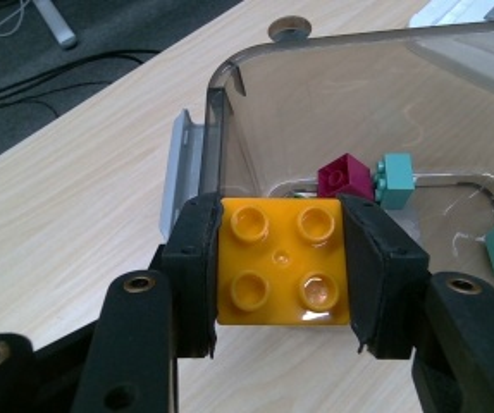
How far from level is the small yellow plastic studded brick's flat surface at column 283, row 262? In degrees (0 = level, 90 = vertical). 17 degrees
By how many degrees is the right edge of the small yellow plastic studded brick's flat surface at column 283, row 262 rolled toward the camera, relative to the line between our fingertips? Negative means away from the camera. -1
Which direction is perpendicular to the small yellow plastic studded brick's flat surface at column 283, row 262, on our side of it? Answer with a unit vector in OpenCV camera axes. x=0.03, y=-0.25, z=-0.97
